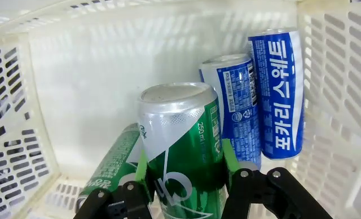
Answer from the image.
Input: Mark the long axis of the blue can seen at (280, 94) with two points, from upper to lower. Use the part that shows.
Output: (273, 29) and (281, 158)
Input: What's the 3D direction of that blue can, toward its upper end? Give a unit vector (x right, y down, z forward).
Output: x=-0.20, y=-0.93, z=-0.30
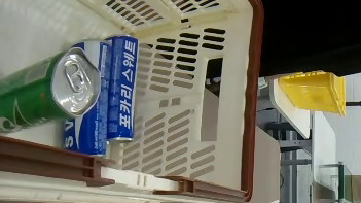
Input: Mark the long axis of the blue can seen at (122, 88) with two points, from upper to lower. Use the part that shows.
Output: (127, 35) and (120, 141)
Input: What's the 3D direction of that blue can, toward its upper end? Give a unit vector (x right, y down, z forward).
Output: x=0.01, y=-0.98, z=0.18
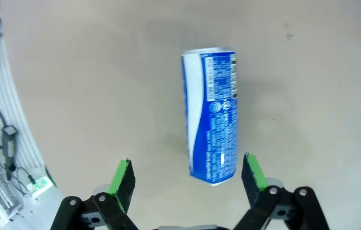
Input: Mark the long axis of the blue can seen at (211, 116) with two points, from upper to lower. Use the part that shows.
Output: (207, 48) and (213, 184)
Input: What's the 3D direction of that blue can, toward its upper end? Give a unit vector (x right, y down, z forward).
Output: x=-0.09, y=-0.95, z=-0.29
